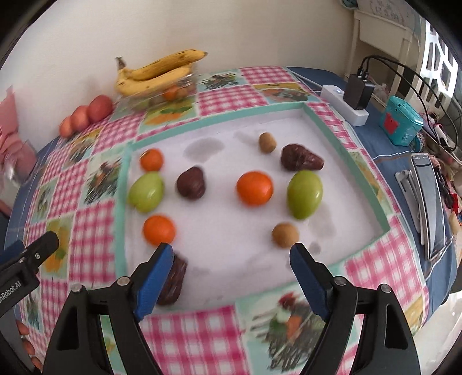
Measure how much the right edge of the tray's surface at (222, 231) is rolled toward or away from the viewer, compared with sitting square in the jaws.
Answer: 5 deg toward the viewer
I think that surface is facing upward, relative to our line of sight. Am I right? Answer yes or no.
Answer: yes
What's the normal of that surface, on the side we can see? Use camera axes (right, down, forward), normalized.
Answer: (-0.08, -0.52, -0.85)
